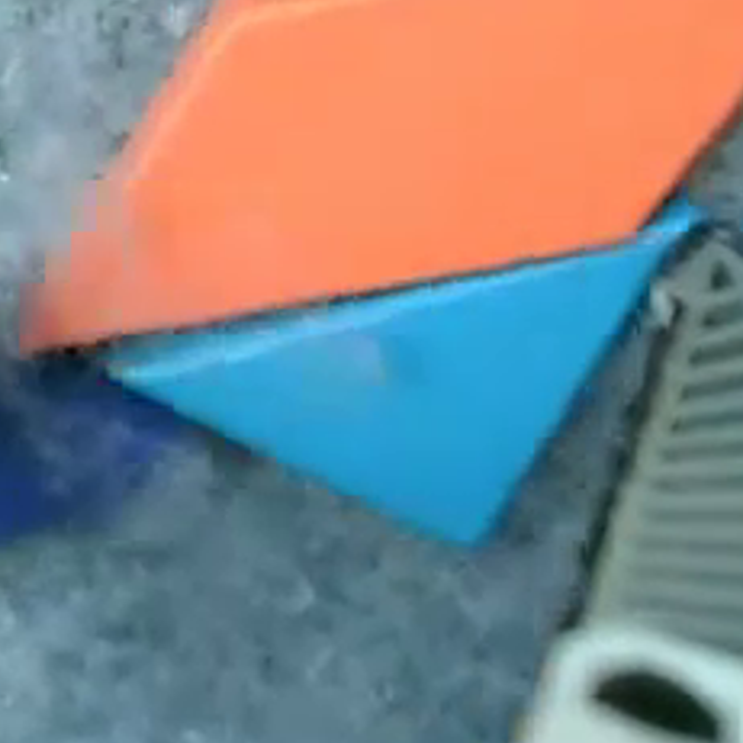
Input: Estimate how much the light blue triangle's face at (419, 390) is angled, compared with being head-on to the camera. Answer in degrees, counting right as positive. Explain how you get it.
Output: Normal (right, down, forward): x=0.11, y=0.55, z=-0.83
Result: 9
